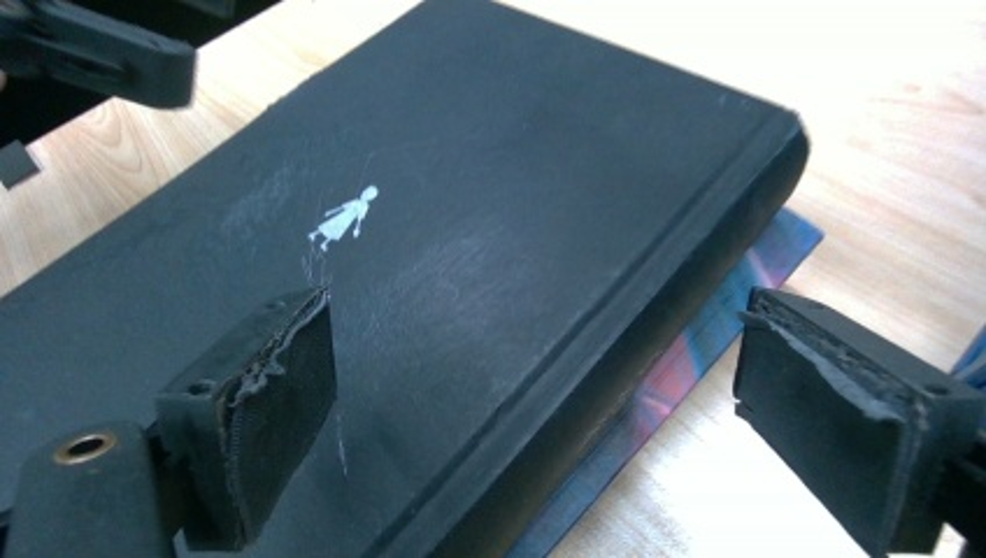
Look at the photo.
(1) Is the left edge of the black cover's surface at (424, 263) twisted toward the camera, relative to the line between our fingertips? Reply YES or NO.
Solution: NO
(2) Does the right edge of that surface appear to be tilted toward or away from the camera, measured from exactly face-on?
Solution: Toward.
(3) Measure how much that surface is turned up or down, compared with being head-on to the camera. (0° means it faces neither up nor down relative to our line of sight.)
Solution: Up by 33 degrees.
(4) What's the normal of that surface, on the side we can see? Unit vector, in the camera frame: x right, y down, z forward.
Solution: [-0.15, -0.50, -0.85]
